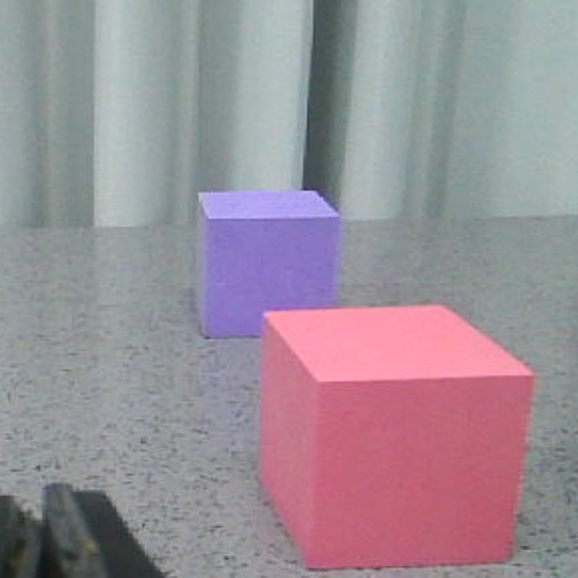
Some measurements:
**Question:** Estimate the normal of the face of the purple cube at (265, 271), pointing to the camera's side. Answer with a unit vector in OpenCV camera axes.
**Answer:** [0.18, 0.31, -0.93]

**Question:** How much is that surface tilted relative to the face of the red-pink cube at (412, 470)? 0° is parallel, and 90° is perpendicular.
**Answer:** 4 degrees

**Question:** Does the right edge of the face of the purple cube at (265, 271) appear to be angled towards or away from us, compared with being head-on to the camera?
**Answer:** Away from us

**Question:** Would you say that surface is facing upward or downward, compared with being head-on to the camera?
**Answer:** Downward

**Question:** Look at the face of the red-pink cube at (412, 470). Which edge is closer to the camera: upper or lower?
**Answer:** The upper edge

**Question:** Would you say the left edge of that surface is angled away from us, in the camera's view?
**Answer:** No

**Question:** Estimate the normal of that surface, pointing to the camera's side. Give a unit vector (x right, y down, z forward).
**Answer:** [0.25, 0.31, -0.92]

